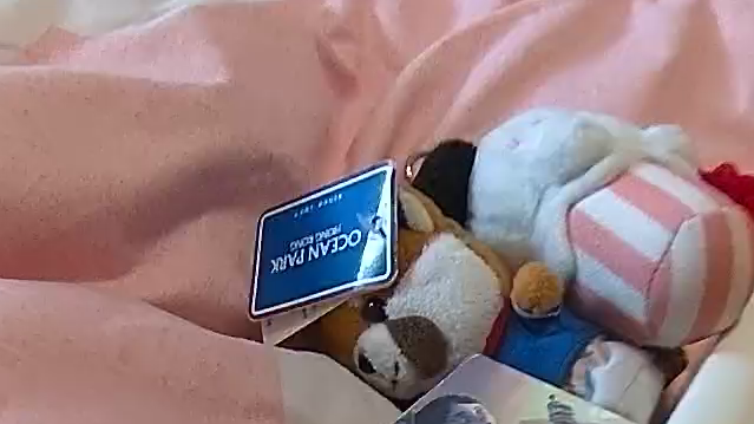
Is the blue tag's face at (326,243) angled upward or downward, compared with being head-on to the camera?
Upward.

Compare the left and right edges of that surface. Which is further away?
The left edge.

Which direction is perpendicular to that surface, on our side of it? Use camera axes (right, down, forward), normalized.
(-0.64, -0.32, -0.70)

